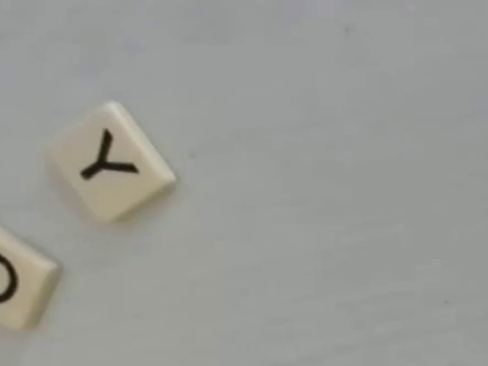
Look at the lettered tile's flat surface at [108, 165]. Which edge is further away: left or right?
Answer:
Left.
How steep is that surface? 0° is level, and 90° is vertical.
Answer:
1 deg.
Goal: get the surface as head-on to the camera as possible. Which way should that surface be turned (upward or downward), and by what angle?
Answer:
Turn it up by 8 deg.
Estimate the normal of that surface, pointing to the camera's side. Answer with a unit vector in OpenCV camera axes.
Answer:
(-0.47, 0.12, -0.88)
